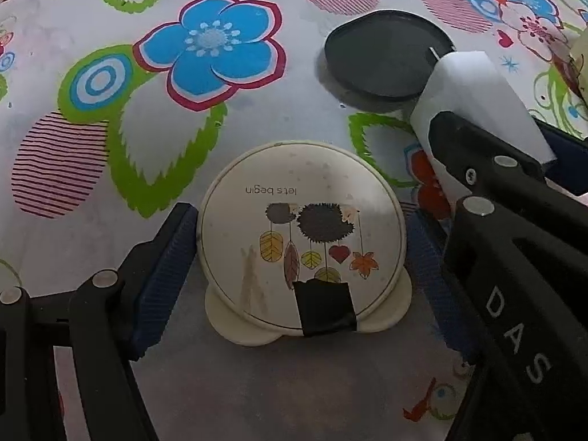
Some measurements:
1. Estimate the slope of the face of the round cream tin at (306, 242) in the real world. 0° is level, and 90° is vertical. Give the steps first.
Normal (right, down, forward): x=0.07, y=-0.35, z=-0.93
Up: x=0.05, y=-0.35, z=-0.93
Result: 1 degree
